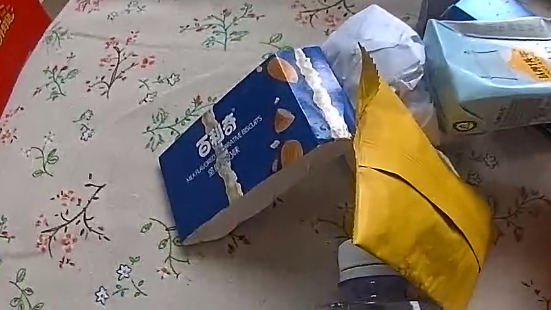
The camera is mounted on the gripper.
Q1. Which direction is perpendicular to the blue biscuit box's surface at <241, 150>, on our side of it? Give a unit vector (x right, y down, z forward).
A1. x=-0.62, y=-0.17, z=-0.77

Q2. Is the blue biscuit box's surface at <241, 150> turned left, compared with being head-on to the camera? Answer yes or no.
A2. yes

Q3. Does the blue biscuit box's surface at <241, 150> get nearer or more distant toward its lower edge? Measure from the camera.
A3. nearer

